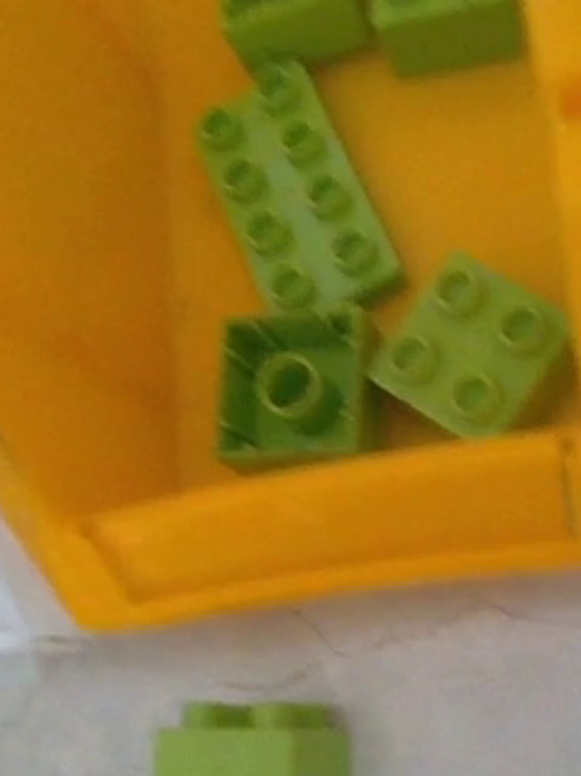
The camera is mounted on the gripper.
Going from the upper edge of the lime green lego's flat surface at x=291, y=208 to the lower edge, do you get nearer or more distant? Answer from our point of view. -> nearer
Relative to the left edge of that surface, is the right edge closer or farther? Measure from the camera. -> closer
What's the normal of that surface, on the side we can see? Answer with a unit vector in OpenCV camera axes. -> x=-0.39, y=-0.32, z=-0.86
